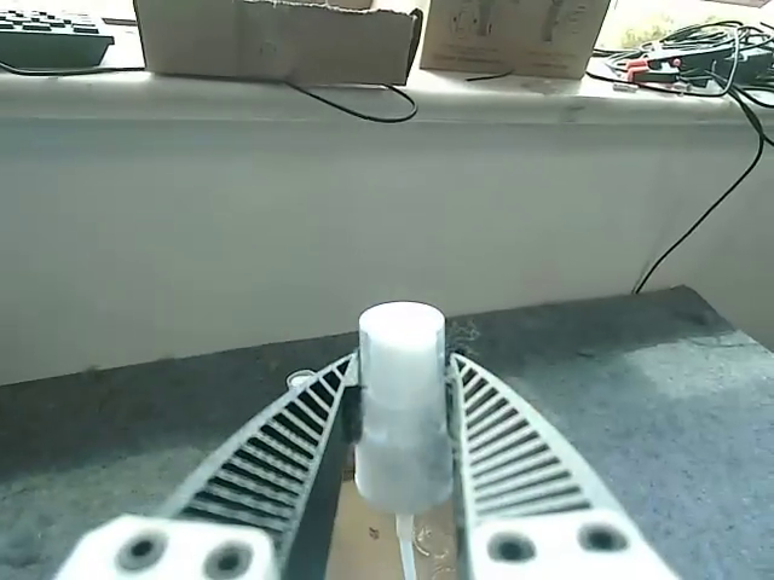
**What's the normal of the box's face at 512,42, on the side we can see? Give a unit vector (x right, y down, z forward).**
x=0.30, y=0.56, z=-0.77

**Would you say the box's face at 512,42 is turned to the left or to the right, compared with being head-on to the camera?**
right

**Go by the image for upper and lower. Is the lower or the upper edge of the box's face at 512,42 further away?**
lower

